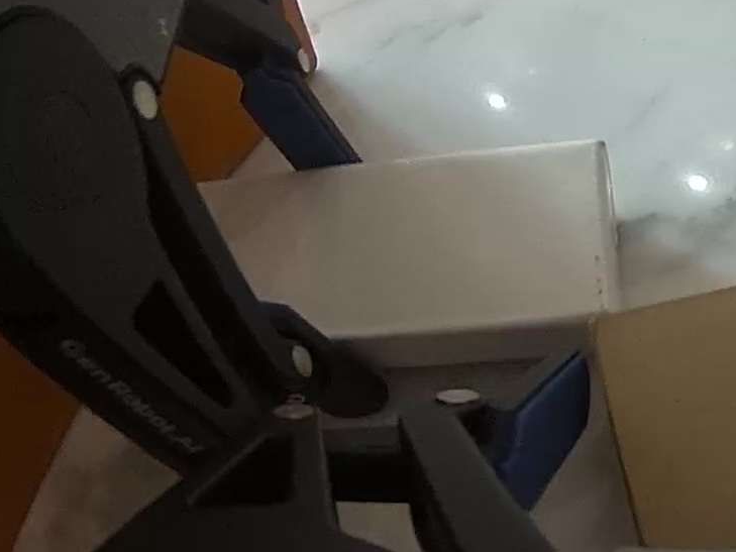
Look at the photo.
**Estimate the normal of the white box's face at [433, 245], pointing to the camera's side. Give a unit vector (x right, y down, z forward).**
x=-0.36, y=-0.55, z=-0.75

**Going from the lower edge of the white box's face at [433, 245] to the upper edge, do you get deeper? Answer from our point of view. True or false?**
true

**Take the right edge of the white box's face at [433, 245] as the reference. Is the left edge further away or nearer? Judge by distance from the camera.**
further away

